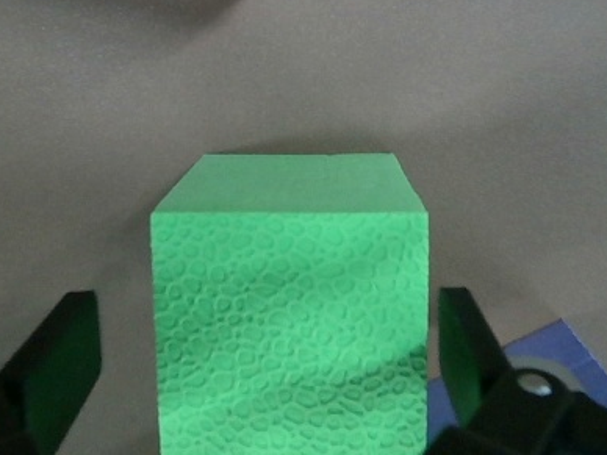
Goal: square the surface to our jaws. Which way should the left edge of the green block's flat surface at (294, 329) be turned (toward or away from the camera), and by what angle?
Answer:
turn it 2 degrees toward the camera
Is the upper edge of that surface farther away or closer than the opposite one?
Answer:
closer
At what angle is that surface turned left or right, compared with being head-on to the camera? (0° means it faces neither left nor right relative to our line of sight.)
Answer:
3 degrees left
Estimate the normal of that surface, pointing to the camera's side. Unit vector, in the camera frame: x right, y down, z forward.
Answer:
(-0.04, 0.32, -0.95)
